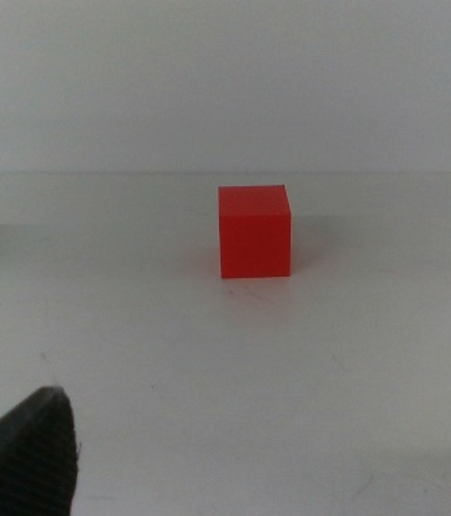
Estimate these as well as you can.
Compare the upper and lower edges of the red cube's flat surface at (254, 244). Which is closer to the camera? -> Upper.
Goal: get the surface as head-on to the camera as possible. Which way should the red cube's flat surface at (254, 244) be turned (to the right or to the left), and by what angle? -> Turn it 5° left.
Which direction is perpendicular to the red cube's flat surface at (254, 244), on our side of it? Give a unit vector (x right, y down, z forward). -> x=0.04, y=0.57, z=-0.82
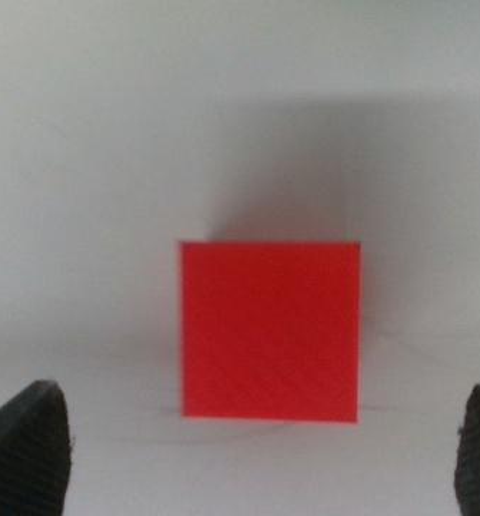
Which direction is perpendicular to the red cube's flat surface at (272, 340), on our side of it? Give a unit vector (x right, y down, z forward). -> x=-0.07, y=0.12, z=-0.99
